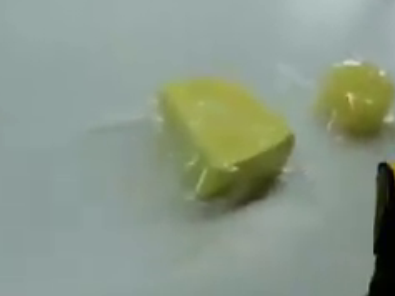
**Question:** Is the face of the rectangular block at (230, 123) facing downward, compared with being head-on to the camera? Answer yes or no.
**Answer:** No

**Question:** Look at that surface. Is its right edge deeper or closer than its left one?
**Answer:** Deeper

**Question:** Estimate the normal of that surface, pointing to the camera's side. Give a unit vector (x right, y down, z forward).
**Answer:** (0.20, -0.67, -0.72)

